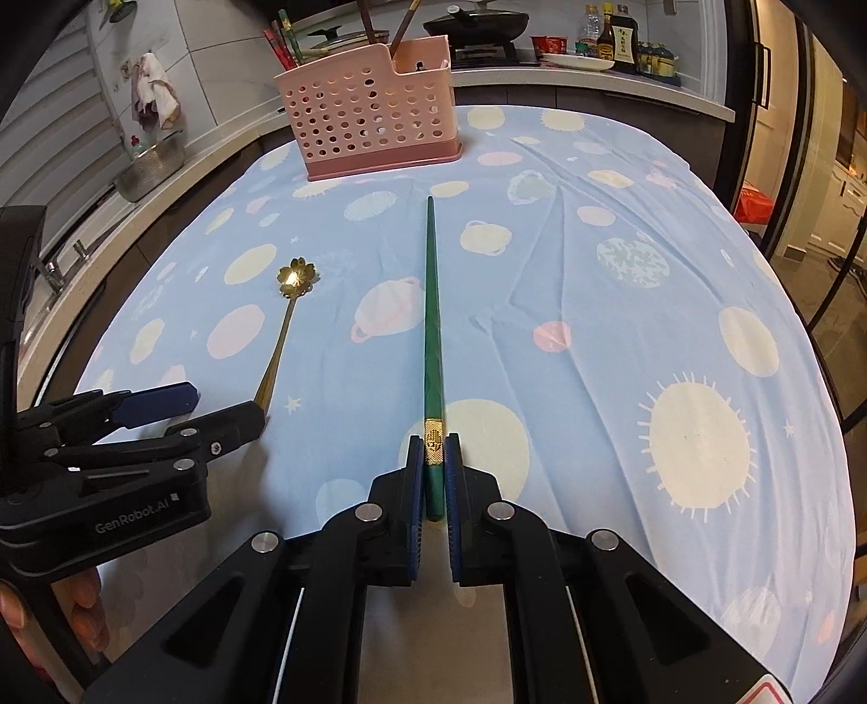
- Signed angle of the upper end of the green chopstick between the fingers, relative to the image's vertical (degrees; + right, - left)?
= -1
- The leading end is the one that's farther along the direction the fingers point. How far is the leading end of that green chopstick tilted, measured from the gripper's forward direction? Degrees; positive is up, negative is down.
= 37
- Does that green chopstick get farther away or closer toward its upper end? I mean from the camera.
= farther away
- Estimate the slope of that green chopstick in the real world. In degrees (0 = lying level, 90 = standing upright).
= 2 degrees
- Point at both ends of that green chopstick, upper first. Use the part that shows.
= (x=430, y=196) and (x=435, y=521)
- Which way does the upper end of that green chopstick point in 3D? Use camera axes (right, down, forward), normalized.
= (-0.01, -0.77, 0.64)
